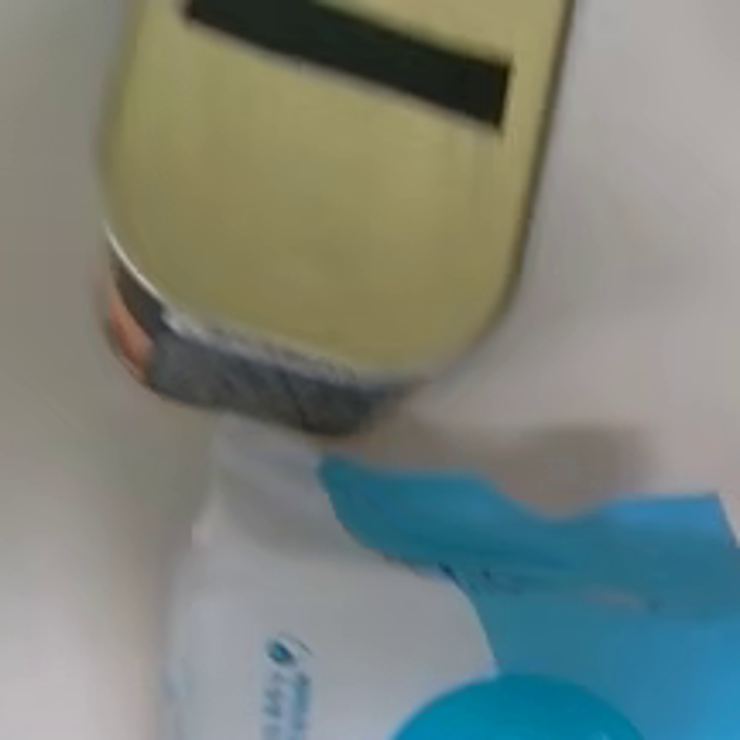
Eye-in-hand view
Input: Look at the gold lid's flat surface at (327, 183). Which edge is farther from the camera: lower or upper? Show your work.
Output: Normal (right, down, forward): [0.22, -0.30, -0.93]
Result: The upper edge.
